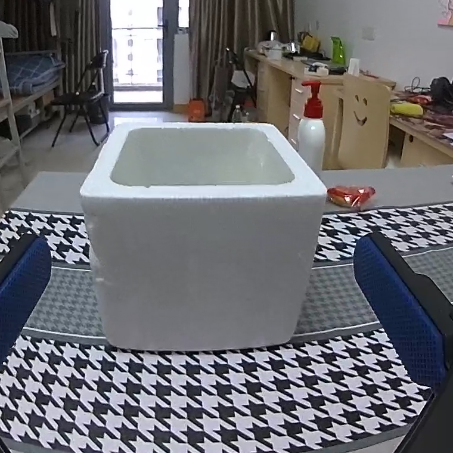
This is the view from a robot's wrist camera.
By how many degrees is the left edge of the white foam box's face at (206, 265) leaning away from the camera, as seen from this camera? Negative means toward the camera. -5
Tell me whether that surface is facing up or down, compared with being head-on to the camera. down
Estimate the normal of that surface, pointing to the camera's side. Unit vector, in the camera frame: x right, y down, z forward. x=0.12, y=0.53, z=-0.84
